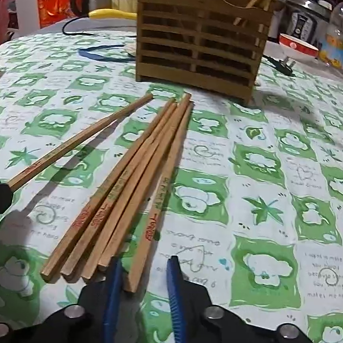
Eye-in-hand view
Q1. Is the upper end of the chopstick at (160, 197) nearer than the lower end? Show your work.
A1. Ends: upper (190, 101); lower (129, 292)
Axis, lower to upper (right, down, forward): [0.20, -0.64, 0.74]
Result: No

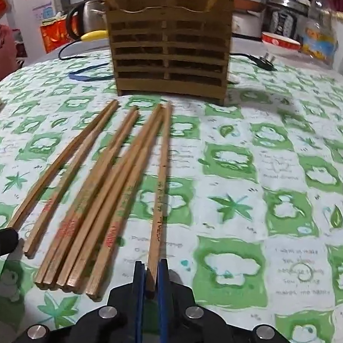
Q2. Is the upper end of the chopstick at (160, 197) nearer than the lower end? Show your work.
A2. Ends: upper (169, 102); lower (150, 292)
Axis, lower to upper (right, down, forward): [0.04, -0.69, 0.73]
Result: No

